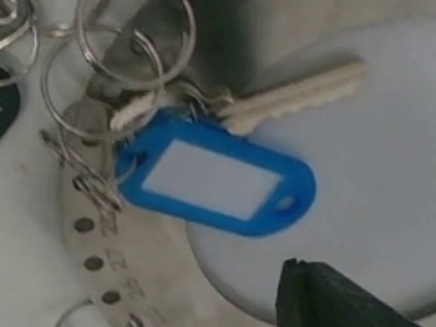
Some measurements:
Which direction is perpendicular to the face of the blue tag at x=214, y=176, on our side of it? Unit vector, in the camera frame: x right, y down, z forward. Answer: [0.25, 0.67, -0.70]
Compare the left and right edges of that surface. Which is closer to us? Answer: left
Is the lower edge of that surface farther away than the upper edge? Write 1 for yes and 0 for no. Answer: 1
